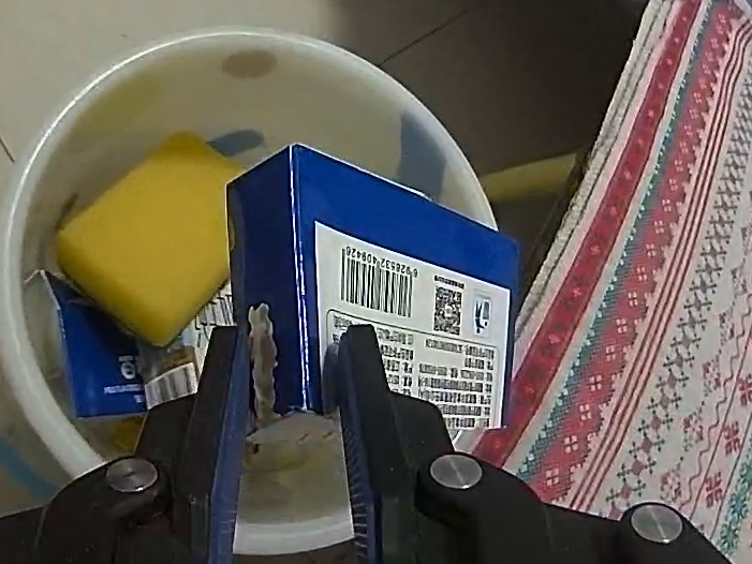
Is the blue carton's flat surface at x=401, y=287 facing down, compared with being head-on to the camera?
No
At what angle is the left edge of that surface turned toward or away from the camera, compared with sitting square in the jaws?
40° toward
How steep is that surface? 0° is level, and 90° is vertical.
22°
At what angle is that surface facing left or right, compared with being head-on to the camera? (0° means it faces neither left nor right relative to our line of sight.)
50° right
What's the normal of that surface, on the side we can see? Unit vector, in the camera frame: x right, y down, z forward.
x=0.74, y=-0.12, z=-0.66
